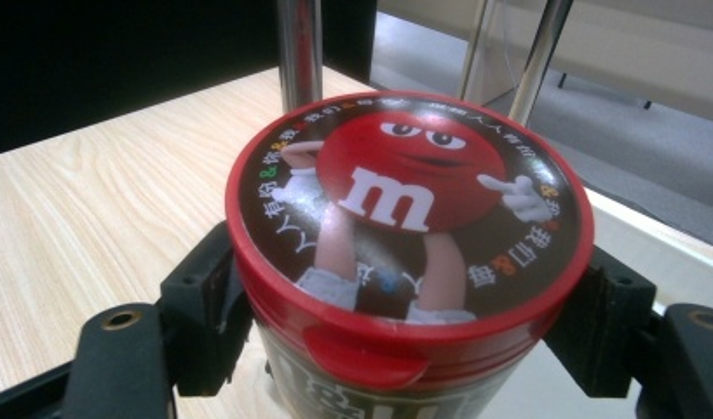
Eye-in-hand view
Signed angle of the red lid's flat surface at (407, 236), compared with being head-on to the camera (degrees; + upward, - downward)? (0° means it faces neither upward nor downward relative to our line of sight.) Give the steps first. Normal (right, down, forward): [0.06, -0.70, -0.72]
Result: 41
